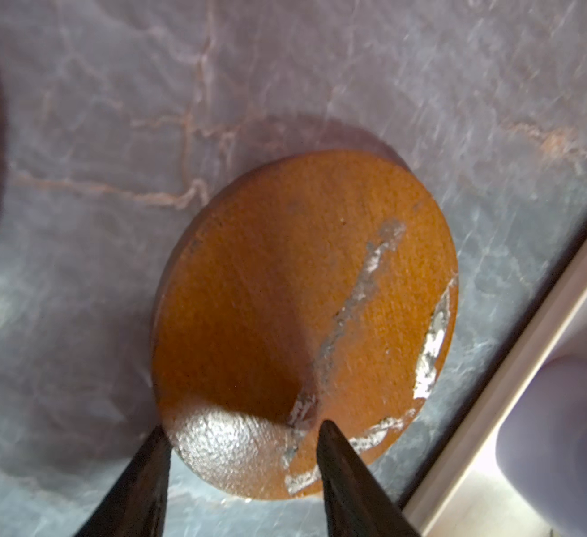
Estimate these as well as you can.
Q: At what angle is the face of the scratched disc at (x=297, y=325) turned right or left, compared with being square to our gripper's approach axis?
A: 14 degrees right.
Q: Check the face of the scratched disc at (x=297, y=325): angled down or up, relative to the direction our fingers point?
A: Up.
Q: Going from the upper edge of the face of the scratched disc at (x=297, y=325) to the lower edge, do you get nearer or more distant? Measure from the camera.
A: More distant.
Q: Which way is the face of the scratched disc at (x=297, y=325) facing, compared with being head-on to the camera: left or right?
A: Right.
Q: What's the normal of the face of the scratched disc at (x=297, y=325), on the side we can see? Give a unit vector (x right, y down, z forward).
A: [0.39, 0.21, -0.90]
